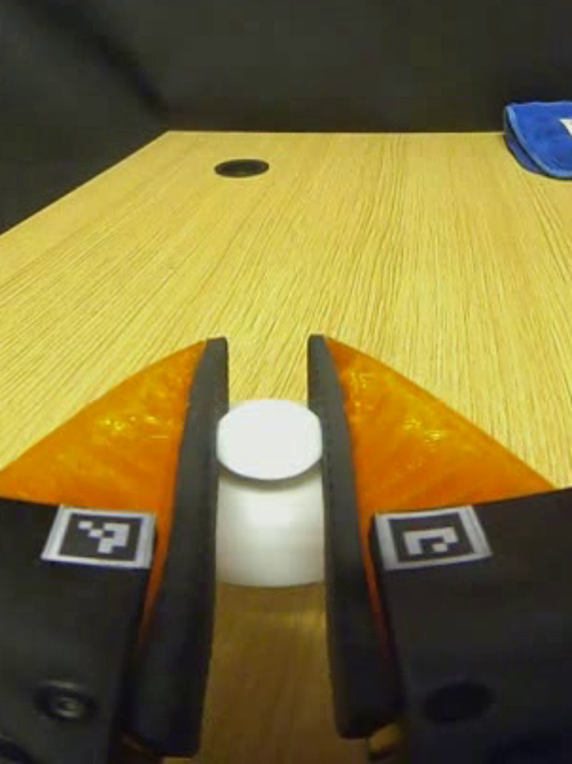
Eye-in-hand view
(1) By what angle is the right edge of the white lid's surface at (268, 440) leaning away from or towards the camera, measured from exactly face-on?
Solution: Towards the camera by 2°.
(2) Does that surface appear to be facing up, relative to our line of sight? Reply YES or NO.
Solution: YES
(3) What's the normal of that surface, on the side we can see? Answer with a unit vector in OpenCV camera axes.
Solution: x=-0.01, y=-0.70, z=-0.71
